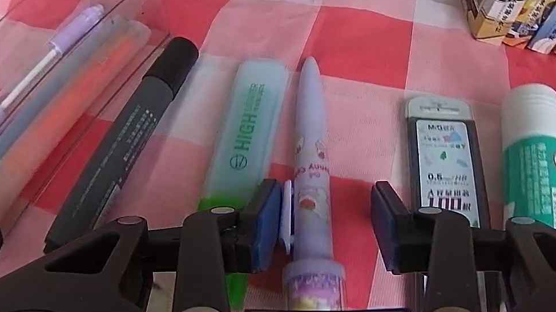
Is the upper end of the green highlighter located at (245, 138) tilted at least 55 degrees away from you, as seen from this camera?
no
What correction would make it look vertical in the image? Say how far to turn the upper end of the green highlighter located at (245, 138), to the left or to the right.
turn it 17 degrees to the left
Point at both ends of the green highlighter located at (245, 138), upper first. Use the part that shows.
(270, 59) and (222, 218)
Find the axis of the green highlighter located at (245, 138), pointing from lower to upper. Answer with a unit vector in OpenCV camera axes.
(0.20, -0.82, 0.53)
